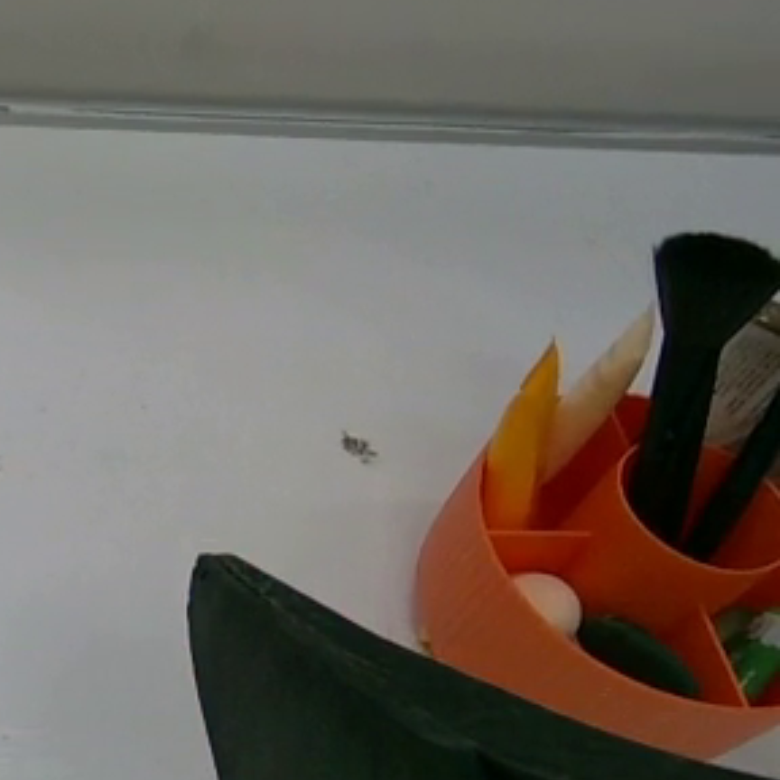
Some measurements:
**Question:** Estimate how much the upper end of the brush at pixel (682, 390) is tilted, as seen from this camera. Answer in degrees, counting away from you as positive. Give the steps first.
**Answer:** Ends: upper (717, 235); lower (648, 539)
Axis, lower to upper (right, down, forward): (0.05, -0.88, -0.47)
Result: -27

